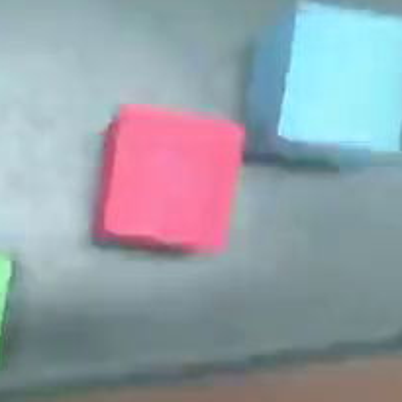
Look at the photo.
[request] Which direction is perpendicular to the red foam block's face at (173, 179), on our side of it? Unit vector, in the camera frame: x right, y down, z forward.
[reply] [0.24, -0.05, -0.97]
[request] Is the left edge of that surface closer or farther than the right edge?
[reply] Closer.
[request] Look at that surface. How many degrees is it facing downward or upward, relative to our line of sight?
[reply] 5° up.
